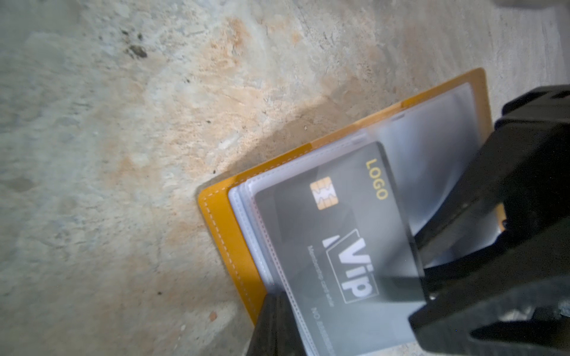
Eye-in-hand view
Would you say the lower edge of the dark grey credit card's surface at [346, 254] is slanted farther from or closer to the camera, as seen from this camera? farther
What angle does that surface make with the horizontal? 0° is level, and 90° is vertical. 29°
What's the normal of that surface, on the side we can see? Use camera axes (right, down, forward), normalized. (-0.01, 0.09, -1.00)
